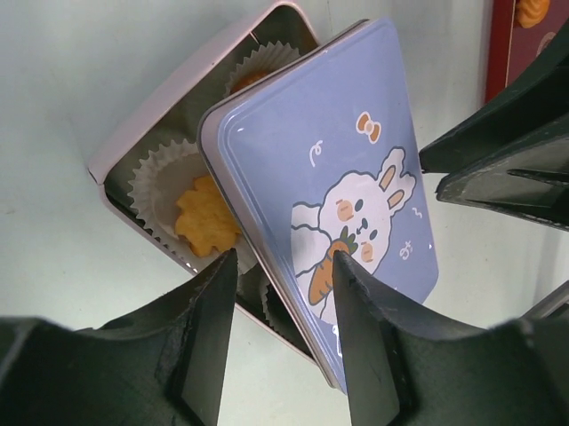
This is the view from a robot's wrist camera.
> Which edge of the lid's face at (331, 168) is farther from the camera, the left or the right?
right
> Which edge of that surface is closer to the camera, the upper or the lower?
upper
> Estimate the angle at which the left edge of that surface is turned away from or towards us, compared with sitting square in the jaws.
39 degrees towards
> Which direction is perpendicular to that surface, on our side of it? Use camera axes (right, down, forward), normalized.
[0.62, 0.20, -0.75]
